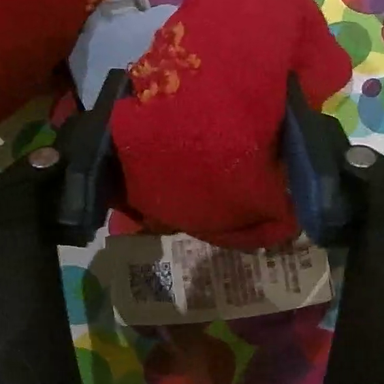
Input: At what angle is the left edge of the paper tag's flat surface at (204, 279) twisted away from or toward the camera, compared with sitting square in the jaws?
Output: away from the camera by 9°
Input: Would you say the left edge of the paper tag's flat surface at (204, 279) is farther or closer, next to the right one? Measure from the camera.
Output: farther
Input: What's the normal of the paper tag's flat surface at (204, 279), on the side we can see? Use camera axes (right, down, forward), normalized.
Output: x=-0.17, y=-0.12, z=-0.98
